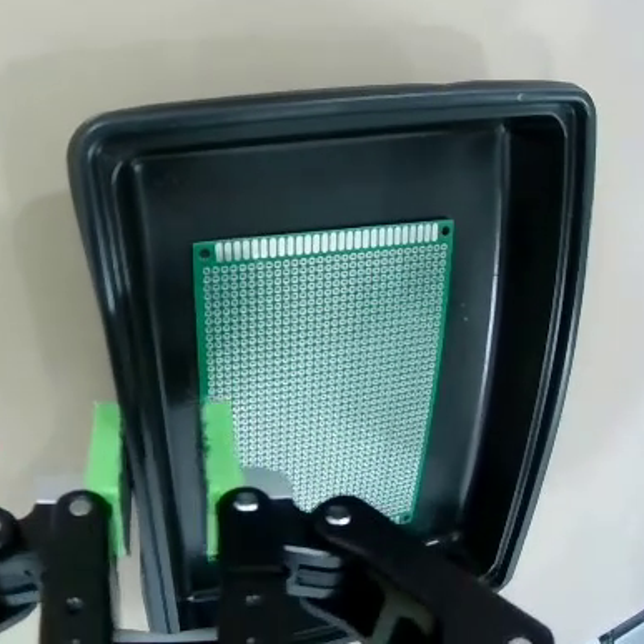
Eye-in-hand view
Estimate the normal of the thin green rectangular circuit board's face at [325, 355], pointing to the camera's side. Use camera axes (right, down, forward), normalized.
x=0.33, y=0.41, z=-0.85

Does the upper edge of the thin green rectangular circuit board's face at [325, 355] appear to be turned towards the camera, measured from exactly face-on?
yes

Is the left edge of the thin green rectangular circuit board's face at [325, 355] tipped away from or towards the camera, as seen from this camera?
towards the camera

